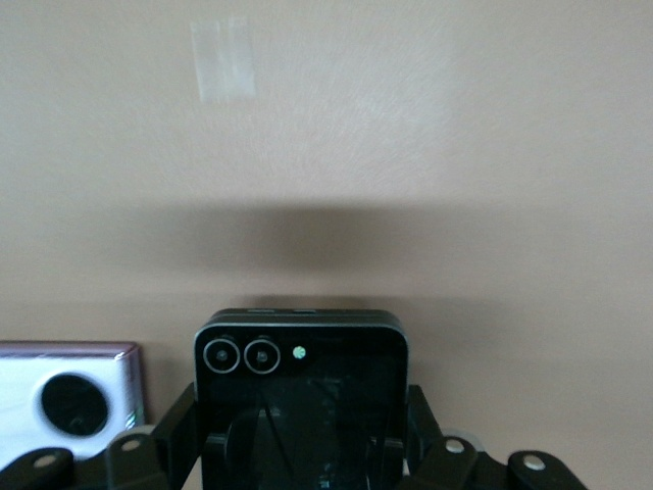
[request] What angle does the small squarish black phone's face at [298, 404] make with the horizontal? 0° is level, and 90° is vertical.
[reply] 4°
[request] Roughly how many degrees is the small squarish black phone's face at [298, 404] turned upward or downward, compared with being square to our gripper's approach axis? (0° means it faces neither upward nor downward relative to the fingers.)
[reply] Downward by 2°
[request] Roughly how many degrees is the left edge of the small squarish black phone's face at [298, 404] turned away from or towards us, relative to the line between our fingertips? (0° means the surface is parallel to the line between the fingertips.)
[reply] 0°
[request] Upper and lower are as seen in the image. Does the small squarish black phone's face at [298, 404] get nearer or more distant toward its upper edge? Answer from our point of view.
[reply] Nearer
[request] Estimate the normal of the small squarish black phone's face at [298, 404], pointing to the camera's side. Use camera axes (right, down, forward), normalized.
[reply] x=0.00, y=0.11, z=-0.99
